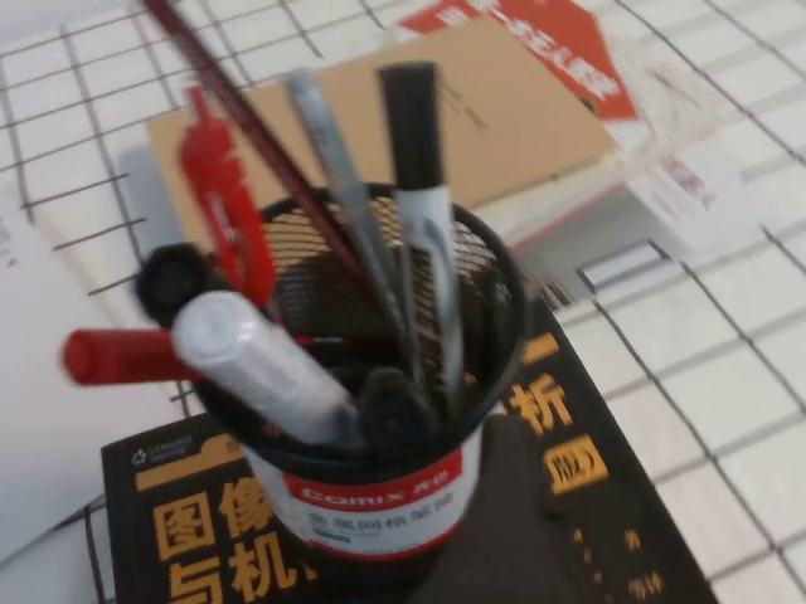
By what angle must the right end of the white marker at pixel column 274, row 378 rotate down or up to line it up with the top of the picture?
Turn it 38° up.
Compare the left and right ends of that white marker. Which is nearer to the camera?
Left.
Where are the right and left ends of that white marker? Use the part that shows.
column 362, row 447 and column 183, row 308
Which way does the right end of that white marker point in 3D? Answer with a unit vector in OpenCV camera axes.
[0.31, 0.44, 0.84]
